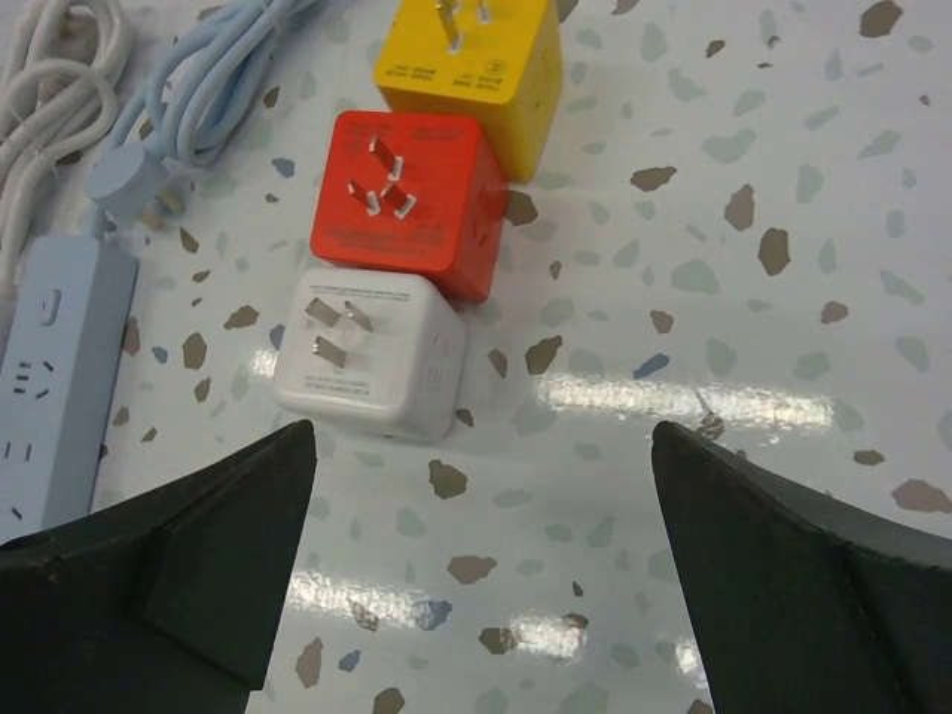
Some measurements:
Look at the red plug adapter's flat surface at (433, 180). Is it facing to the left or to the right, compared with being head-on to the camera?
left

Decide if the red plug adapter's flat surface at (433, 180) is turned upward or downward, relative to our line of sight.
up

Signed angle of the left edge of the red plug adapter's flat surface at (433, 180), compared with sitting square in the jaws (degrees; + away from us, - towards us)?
13

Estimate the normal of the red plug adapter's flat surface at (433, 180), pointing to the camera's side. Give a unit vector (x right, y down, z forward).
(-0.25, -0.09, -0.96)

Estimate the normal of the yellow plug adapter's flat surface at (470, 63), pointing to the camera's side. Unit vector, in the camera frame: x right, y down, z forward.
(-0.22, -0.22, -0.95)

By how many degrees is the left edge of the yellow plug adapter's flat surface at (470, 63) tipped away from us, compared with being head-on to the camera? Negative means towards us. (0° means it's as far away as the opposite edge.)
17

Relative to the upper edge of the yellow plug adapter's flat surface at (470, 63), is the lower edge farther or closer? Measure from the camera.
closer

